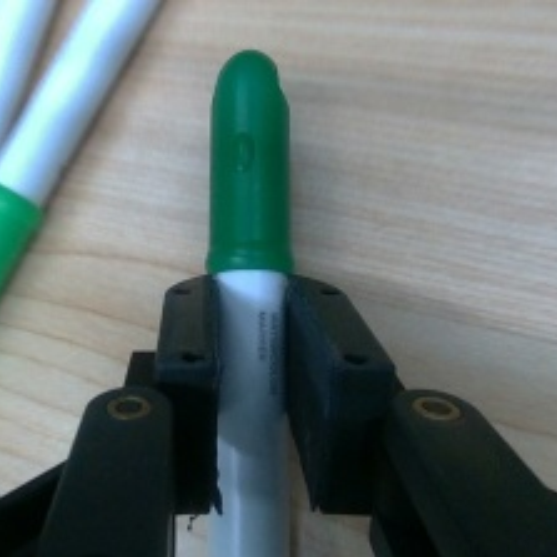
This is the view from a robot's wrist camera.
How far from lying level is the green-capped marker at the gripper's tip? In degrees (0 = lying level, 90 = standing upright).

6°.

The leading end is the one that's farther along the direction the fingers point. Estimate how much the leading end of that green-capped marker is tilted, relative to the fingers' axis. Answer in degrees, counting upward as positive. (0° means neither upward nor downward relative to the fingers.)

67

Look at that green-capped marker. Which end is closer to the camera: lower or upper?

The lower end.

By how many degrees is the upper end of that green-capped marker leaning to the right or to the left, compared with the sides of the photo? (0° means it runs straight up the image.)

To the right by 1°.

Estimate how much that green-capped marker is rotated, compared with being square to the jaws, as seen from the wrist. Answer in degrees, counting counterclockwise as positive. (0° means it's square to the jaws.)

-2

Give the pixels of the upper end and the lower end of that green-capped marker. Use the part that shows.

[251, 50] and [246, 273]

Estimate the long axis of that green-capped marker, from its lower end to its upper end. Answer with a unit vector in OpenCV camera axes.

(0.02, -0.99, 0.13)

